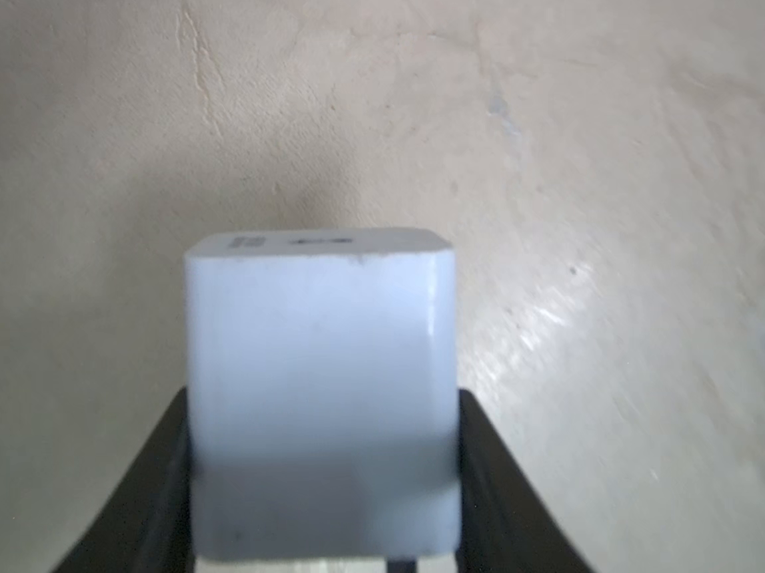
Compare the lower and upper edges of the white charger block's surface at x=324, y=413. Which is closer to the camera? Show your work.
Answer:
Normal (right, down, forward): x=0.19, y=0.23, z=-0.95
Result: upper
